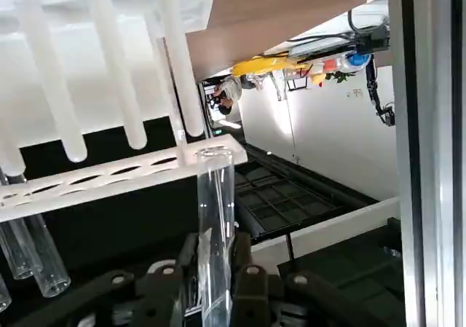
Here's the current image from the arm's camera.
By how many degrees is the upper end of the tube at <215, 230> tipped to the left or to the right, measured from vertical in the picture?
1 deg to the right
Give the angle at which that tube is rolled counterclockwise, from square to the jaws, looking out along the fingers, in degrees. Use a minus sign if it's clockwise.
-1
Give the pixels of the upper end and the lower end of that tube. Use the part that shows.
<215, 147> and <214, 326>
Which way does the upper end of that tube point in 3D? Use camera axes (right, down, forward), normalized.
x=0.01, y=-1.00, z=-0.07
